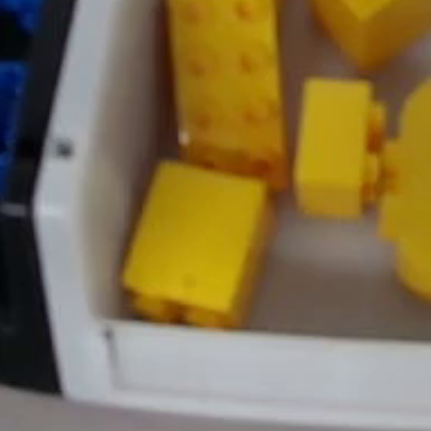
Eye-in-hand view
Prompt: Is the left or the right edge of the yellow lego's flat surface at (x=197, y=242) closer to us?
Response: right

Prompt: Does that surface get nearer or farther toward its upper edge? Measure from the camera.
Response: farther

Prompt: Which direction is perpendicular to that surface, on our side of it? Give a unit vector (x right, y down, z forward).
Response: (-0.13, -0.29, -0.95)

